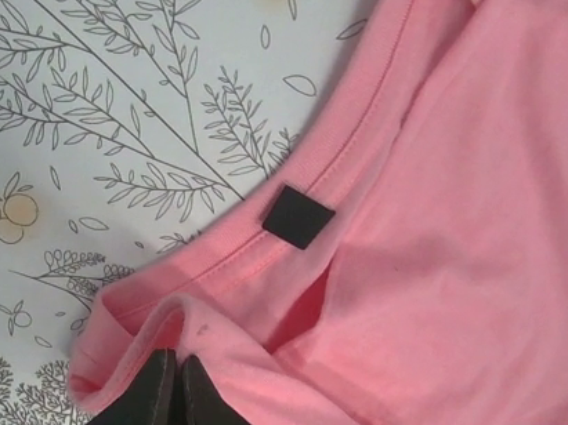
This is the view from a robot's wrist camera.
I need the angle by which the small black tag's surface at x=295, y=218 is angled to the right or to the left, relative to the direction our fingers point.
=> 10° to the right
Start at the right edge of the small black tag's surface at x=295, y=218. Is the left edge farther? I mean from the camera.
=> no
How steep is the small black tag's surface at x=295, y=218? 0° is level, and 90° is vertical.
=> 4°
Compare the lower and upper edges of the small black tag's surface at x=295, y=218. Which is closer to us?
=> the upper edge
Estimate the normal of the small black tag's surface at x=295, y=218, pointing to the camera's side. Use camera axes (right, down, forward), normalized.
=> x=0.32, y=0.28, z=-0.91
